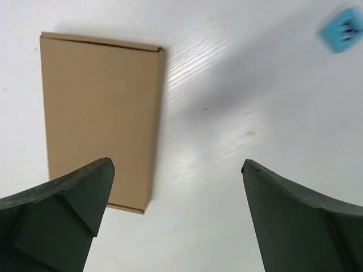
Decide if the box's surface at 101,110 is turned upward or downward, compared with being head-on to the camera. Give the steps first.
Normal (right, down, forward): (-0.15, 0.33, -0.93)
Result: down

